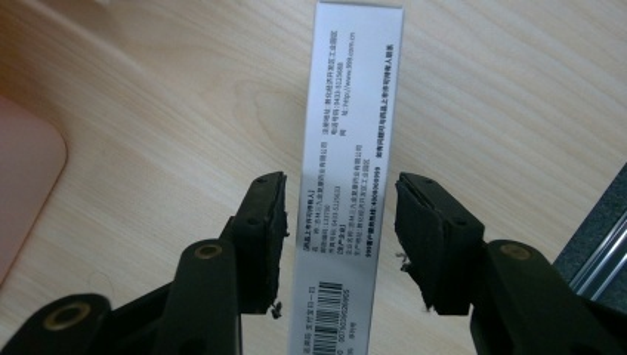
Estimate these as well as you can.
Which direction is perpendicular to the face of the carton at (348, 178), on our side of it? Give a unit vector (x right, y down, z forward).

[0.00, 0.09, -1.00]

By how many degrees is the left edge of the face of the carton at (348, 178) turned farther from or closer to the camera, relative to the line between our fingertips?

farther by 1°

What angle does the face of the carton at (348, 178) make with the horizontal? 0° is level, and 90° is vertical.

1°

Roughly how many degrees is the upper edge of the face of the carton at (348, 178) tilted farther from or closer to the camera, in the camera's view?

closer by 5°

